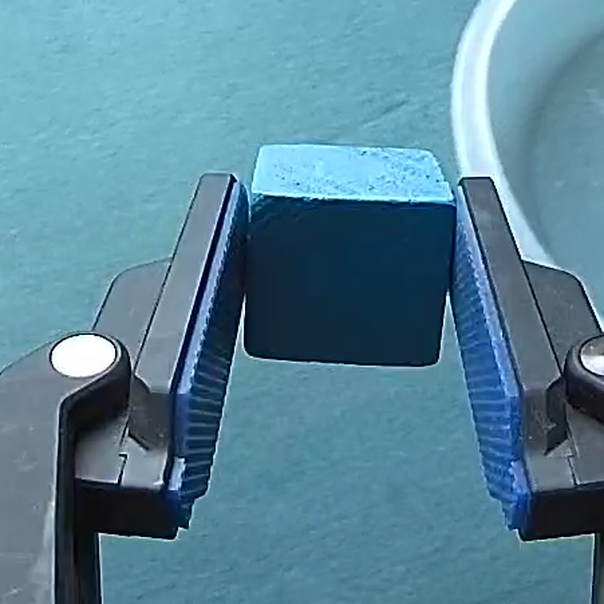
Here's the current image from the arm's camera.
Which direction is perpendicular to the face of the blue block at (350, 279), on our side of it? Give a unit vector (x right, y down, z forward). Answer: (-0.03, 0.55, -0.84)
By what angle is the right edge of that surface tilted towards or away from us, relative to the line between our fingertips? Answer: 0 degrees.
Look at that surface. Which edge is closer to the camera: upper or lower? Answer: Upper.
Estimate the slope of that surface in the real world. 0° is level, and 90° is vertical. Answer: 60 degrees.
